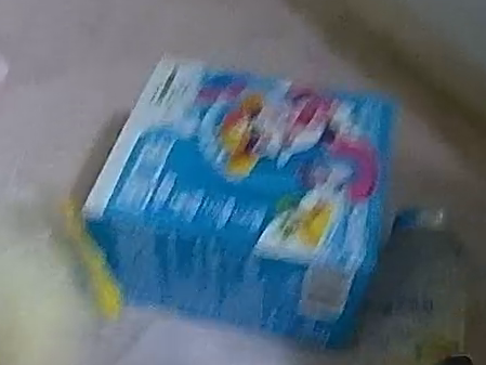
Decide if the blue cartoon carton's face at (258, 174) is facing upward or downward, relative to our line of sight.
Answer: upward
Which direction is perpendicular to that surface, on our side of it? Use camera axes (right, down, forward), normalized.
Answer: x=0.04, y=-0.64, z=-0.77
